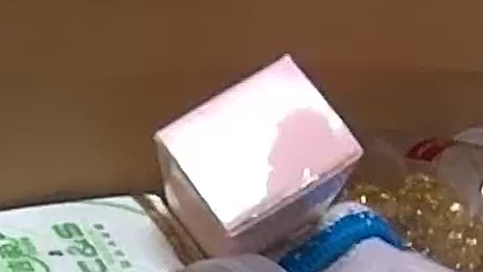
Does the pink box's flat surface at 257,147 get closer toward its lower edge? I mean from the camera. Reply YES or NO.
YES
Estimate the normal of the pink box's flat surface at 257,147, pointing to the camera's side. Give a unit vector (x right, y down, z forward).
[0.06, -0.35, -0.94]
